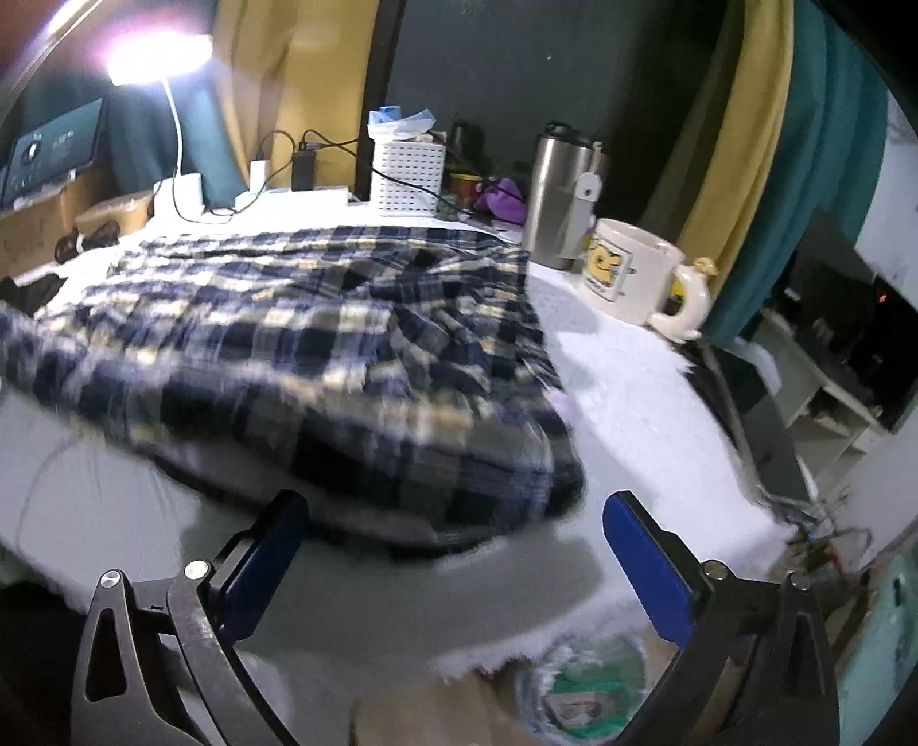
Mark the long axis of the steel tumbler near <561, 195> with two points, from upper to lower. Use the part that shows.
<572, 124> and <546, 267>
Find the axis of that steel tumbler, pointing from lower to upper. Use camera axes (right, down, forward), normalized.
(0.09, -0.79, -0.60)
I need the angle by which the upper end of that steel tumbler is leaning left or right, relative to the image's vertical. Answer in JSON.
{"direction": "right", "degrees": 10}
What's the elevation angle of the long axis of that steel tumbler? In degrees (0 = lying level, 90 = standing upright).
84°
